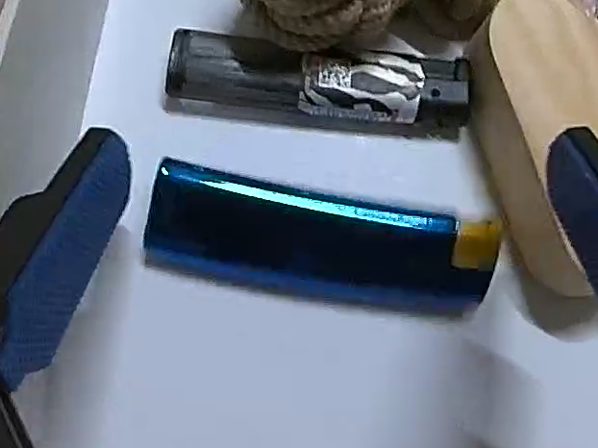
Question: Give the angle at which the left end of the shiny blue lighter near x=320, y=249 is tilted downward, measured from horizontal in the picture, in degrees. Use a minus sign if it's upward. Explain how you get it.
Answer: Ends: left x=148, y=204; right x=495, y=278
Result: -12

